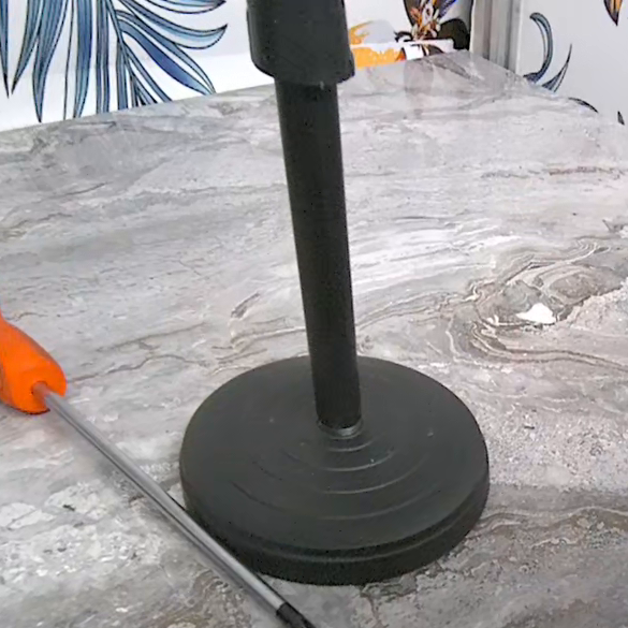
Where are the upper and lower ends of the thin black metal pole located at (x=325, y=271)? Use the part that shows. (x=306, y=82) and (x=341, y=433)
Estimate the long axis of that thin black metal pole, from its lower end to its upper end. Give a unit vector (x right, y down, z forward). (-0.05, -0.85, -0.53)
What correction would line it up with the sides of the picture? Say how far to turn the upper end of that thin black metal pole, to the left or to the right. turn it to the right by 6°
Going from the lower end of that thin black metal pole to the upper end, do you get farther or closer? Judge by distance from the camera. closer
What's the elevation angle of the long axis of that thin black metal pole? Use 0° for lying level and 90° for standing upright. 88°
